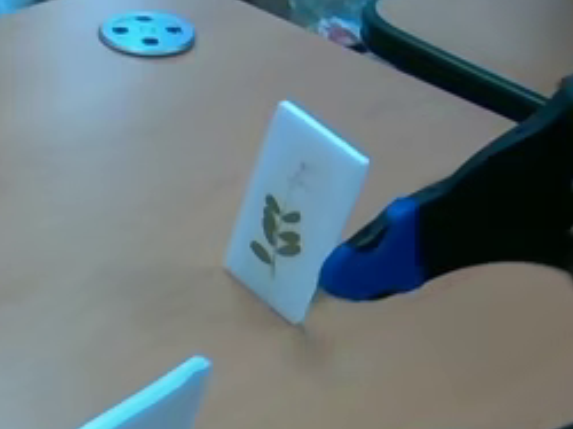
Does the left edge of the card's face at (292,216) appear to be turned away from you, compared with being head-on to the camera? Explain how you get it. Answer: Normal (right, down, forward): x=-0.63, y=0.08, z=-0.77
Result: yes
